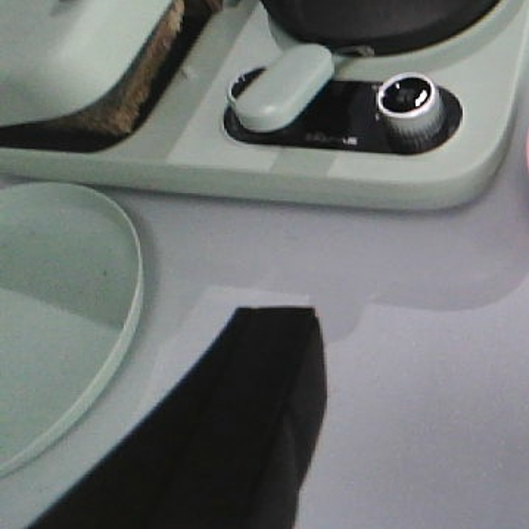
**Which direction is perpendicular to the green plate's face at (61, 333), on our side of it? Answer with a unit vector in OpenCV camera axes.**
(-0.37, -0.50, -0.78)

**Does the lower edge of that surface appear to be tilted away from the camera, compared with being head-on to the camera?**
No

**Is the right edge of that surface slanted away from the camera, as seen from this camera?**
No

